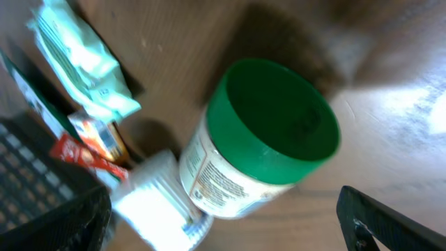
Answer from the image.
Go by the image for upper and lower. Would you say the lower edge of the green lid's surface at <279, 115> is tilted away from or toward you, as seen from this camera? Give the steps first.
Normal (right, down, forward): x=0.36, y=-0.50, z=-0.79
Result: Toward.

